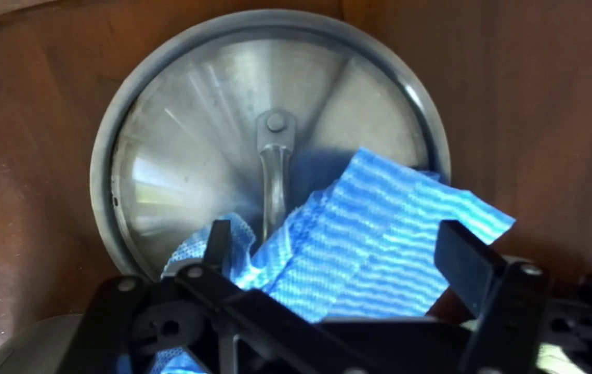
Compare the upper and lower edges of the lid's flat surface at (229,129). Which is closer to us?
Upper.
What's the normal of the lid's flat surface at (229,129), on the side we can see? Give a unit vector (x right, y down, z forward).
x=0.05, y=0.36, z=-0.93
